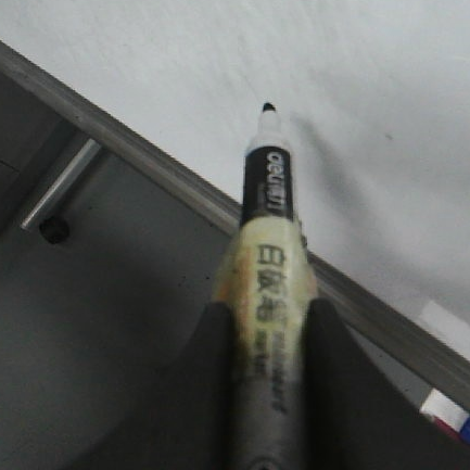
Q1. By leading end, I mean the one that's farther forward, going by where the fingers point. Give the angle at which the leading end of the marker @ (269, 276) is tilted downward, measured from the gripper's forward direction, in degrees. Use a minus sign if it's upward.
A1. -21

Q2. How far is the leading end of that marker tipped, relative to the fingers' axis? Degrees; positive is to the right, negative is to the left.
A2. 2

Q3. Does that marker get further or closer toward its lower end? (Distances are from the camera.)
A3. closer

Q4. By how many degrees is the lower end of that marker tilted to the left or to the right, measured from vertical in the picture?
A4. 0 degrees

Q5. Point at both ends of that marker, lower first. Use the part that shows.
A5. (269, 469) and (269, 103)

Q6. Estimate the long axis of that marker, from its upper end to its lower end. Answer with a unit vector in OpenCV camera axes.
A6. [-0.05, 0.72, -0.70]

